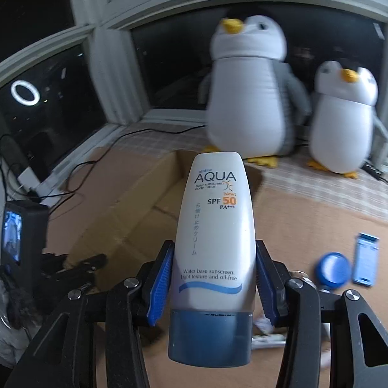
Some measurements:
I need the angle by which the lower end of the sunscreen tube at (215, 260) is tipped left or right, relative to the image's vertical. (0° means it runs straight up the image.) Left by 6°
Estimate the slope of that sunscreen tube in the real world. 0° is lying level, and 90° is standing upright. 9°
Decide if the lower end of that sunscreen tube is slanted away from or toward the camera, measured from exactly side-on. Toward
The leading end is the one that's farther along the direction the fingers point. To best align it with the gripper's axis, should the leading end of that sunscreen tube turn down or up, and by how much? Turn it down by 42°
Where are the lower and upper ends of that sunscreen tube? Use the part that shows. (202, 366) and (225, 151)
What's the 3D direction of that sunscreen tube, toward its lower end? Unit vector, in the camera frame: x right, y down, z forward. x=-0.16, y=0.84, z=-0.52
